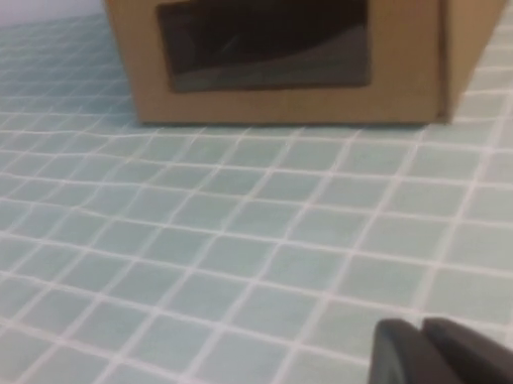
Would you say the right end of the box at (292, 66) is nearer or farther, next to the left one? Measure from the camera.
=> Nearer.
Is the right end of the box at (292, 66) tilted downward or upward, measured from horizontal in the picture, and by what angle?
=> Downward by 1°.
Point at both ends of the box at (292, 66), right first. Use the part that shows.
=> (497, 68) and (107, 64)
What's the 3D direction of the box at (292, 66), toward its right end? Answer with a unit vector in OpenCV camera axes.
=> (0.88, 0.13, -0.45)
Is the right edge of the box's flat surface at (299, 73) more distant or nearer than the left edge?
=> Nearer.
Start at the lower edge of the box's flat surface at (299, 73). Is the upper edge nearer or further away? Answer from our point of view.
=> Nearer.
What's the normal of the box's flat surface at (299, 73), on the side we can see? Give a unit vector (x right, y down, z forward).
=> (-0.45, 0.55, -0.71)
